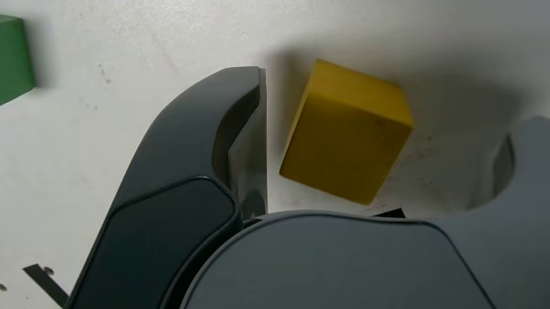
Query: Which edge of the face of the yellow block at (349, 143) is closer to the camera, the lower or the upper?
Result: Upper
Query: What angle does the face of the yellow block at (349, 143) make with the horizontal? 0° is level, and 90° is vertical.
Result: 10 degrees
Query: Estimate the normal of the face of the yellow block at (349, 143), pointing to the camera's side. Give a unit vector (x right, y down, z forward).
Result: (-0.15, 0.39, -0.91)
